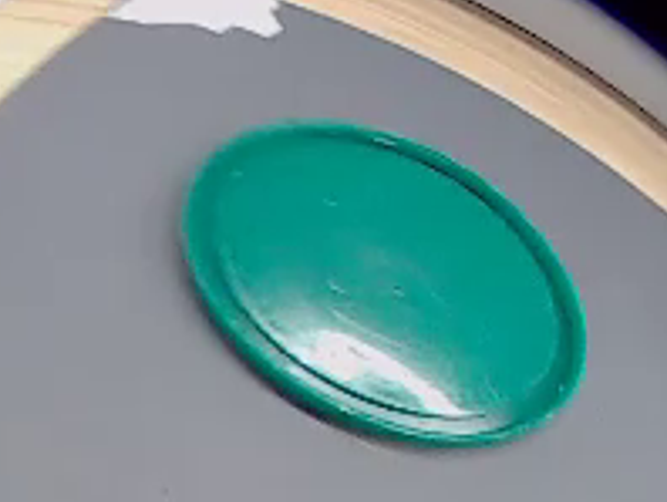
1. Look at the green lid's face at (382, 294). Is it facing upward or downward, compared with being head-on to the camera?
up
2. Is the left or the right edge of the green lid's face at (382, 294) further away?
right
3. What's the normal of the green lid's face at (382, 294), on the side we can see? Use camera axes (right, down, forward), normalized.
[0.20, -0.57, -0.79]
